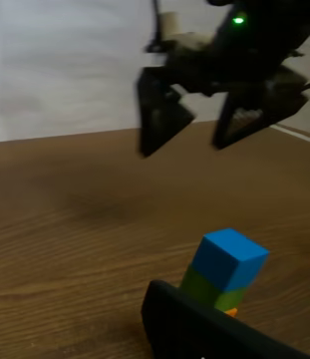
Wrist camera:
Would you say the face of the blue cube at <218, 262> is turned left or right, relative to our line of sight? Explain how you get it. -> Normal (right, down, forward): (-0.79, 0.09, -0.61)
Result: Left.
